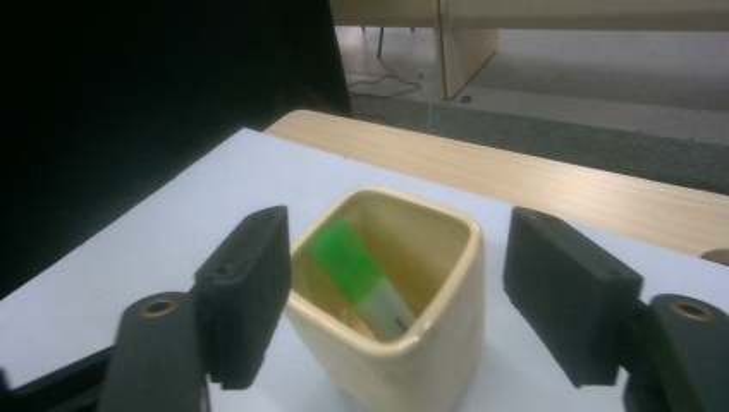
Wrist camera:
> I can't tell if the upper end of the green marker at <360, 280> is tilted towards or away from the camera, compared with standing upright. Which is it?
away
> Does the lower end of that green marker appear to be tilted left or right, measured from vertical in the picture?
right
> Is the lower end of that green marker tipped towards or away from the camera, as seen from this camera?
away
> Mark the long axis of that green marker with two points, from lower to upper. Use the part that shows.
<401, 334> and <321, 229>
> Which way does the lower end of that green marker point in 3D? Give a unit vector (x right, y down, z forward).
(0.57, 0.80, 0.17)
